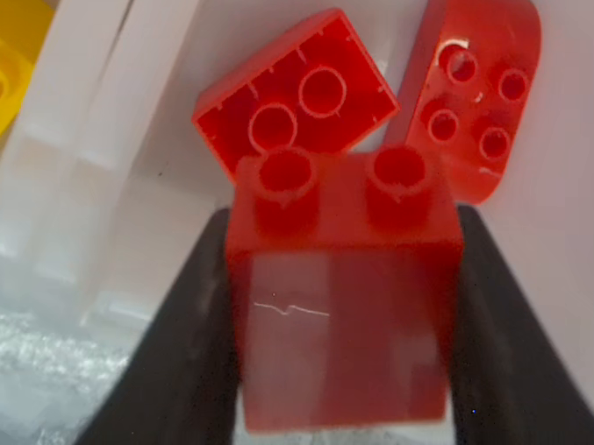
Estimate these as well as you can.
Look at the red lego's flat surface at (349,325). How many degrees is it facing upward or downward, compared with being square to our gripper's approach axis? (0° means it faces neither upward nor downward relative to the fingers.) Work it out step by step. Normal (right, down, forward): x=-0.02, y=0.65, z=-0.76
Fingers: x=0.05, y=-0.80, z=0.60
Result: 13 degrees up
